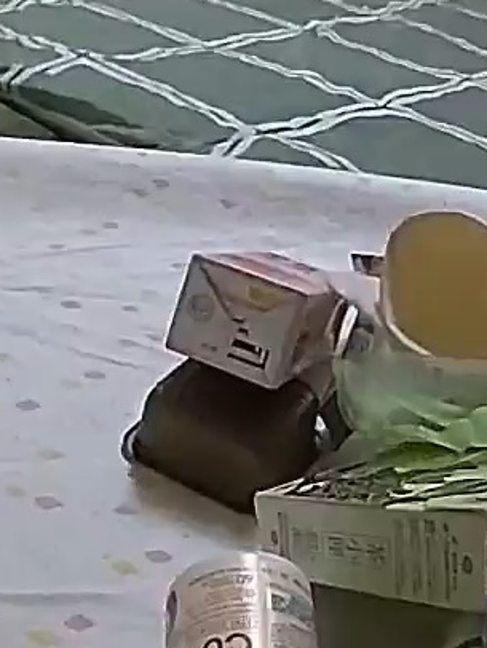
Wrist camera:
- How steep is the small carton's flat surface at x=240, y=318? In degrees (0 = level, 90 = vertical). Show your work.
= Normal (right, down, forward): x=-0.26, y=0.04, z=-0.96
Up: x=0.17, y=-0.83, z=-0.53
Result: 64°.
